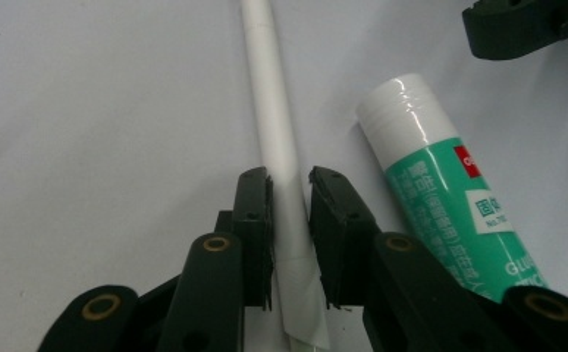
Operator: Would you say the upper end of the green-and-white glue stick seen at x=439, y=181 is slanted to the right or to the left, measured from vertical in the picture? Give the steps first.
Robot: Ends: upper x=380, y=85; lower x=510, y=296
Result: to the left
